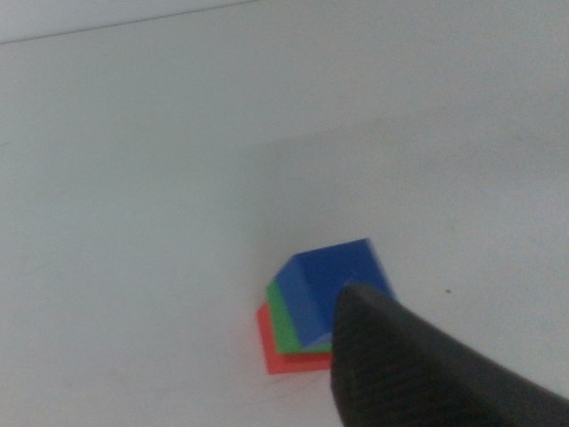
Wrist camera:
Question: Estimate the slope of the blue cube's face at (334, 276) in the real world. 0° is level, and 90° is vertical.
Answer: 5°.

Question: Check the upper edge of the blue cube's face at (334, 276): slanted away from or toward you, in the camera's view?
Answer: Away from me.

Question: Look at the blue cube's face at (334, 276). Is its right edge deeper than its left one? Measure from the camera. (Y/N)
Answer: Y

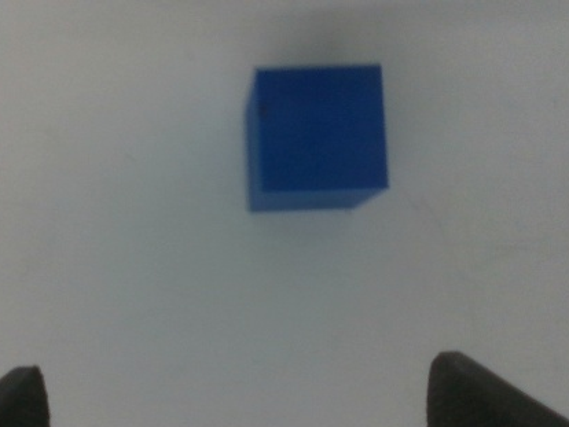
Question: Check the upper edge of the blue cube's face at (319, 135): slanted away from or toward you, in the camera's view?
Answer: Away from me.

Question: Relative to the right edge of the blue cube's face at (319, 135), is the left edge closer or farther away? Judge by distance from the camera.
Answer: Closer.

